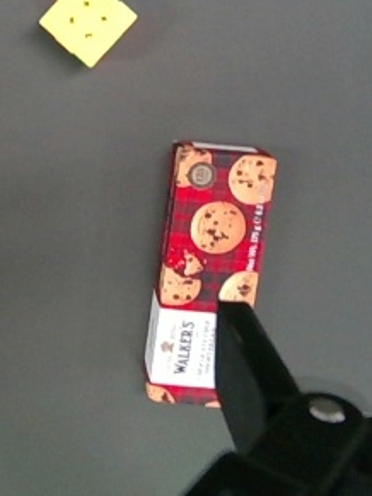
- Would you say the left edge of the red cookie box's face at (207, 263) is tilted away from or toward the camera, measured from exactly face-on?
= Toward.
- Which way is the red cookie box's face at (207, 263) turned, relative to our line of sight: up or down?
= Down.
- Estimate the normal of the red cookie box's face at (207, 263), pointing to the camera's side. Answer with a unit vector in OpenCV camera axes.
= x=0.18, y=0.39, z=-0.91
